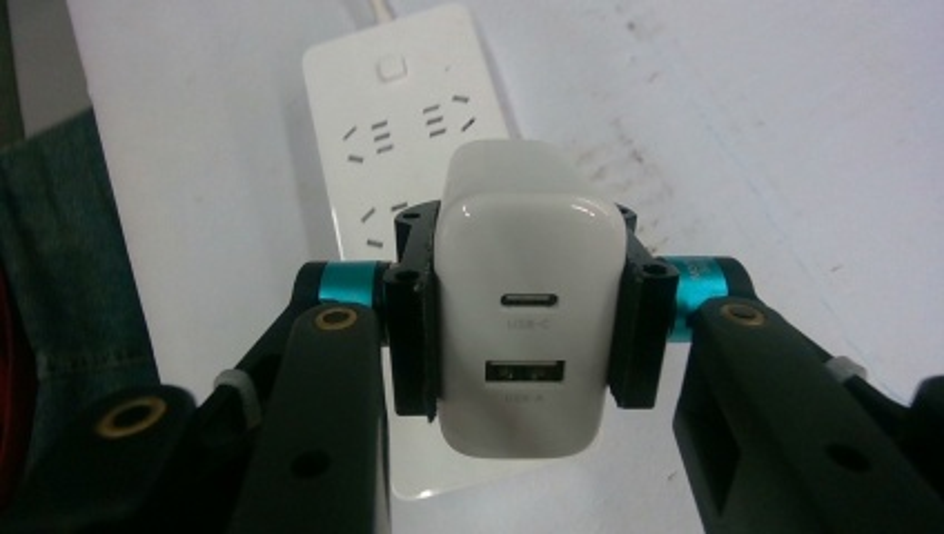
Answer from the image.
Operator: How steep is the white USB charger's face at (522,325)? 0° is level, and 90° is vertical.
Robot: 33 degrees
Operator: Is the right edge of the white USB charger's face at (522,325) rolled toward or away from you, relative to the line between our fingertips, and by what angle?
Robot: Toward me by 1 degree
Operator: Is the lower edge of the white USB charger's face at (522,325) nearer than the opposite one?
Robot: No
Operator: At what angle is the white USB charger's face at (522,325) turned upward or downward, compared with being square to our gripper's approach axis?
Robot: Downward by 2 degrees
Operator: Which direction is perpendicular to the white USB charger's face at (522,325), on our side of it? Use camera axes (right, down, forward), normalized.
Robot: x=-0.02, y=0.35, z=-0.94
